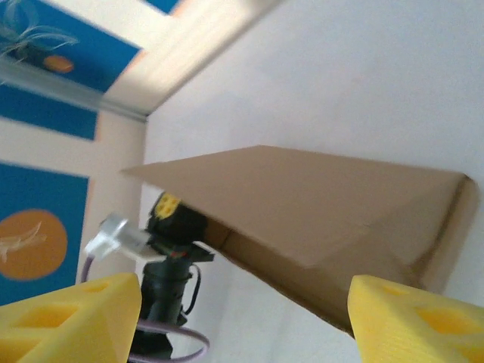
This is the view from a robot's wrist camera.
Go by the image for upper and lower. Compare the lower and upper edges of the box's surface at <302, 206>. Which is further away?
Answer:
the upper edge
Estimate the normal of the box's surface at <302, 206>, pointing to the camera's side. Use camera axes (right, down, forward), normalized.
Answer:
[-0.01, -0.96, -0.26]
